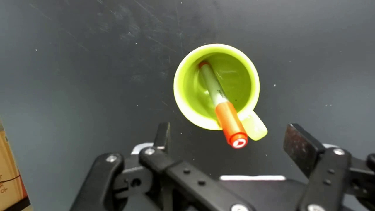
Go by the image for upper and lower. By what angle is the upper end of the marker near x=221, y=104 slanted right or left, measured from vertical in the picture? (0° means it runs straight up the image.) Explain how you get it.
Ends: upper x=202, y=61; lower x=241, y=147
Result: 24 degrees left
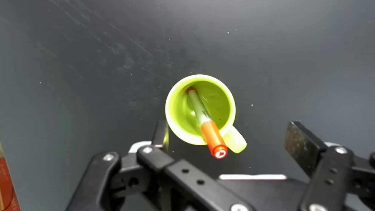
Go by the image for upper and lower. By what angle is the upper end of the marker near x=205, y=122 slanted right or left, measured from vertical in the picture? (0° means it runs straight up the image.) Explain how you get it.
Ends: upper x=189, y=87; lower x=222, y=158
Result: 25 degrees left
